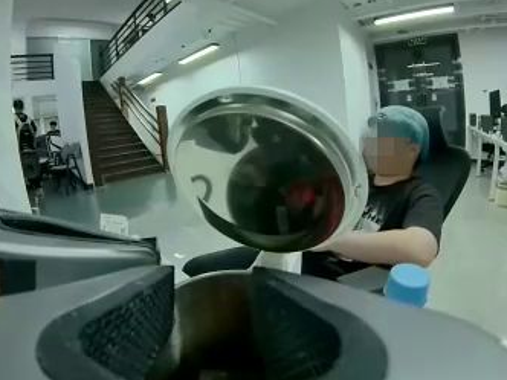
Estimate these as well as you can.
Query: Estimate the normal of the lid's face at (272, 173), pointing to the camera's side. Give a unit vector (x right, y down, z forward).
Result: [-0.30, 0.62, -0.72]
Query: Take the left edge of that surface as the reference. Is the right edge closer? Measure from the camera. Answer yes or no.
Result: yes
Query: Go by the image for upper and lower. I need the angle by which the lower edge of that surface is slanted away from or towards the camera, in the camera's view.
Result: away by 36°
